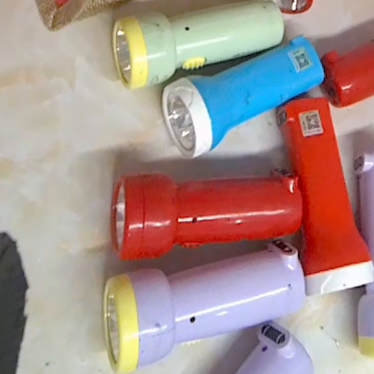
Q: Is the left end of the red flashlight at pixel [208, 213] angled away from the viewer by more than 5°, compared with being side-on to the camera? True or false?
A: false
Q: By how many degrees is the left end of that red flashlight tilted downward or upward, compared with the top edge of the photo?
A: down by 4°
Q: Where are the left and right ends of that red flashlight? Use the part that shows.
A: [112, 220] and [301, 206]
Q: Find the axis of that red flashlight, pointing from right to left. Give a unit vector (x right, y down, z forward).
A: (-0.94, 0.02, -0.35)
